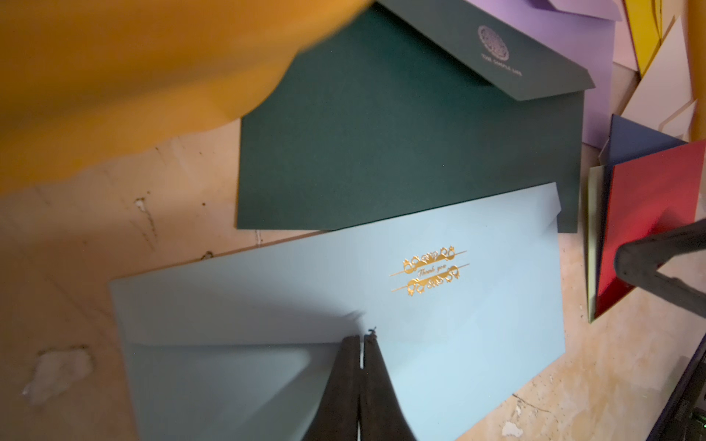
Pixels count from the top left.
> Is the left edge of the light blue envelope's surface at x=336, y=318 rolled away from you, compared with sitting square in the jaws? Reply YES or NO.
NO
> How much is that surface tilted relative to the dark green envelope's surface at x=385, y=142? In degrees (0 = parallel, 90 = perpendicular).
2°
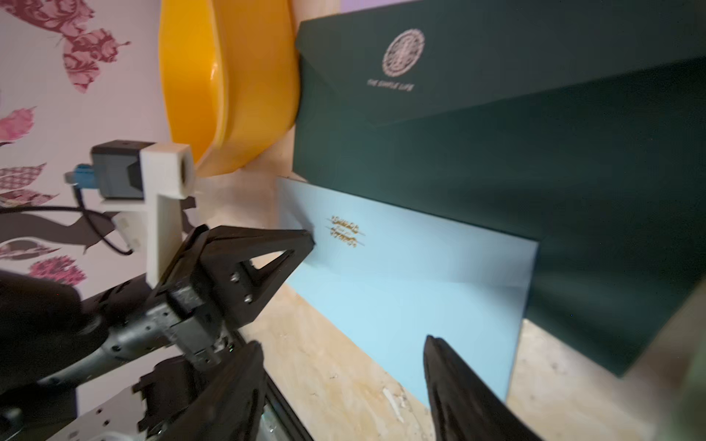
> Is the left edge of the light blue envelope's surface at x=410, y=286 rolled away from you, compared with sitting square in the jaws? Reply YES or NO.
YES
